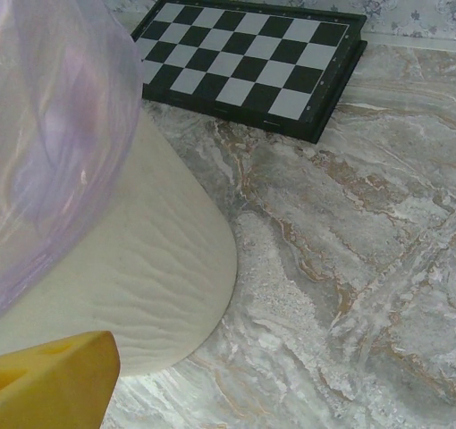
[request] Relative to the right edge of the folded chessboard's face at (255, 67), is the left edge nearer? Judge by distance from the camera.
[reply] No
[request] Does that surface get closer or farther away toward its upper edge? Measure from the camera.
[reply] Farther away
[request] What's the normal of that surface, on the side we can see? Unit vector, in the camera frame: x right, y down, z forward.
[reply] (-0.37, -0.40, -0.84)
